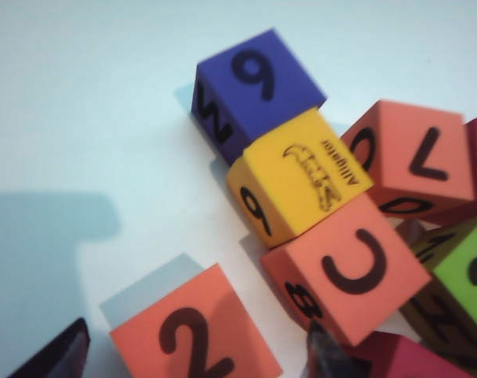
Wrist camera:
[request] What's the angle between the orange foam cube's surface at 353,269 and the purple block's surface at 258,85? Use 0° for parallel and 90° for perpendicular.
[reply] 1 degree
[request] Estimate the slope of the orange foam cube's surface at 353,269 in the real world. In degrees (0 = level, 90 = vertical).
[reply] 0 degrees
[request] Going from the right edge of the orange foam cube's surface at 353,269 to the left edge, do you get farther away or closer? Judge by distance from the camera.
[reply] closer
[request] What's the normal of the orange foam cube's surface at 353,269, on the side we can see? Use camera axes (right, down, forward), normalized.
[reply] [0.19, -0.30, -0.93]
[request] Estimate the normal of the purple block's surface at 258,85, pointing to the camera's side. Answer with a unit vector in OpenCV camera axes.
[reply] [0.18, -0.30, -0.94]
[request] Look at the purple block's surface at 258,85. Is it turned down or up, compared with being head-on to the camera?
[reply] up
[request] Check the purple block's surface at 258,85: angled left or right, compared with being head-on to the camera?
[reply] right
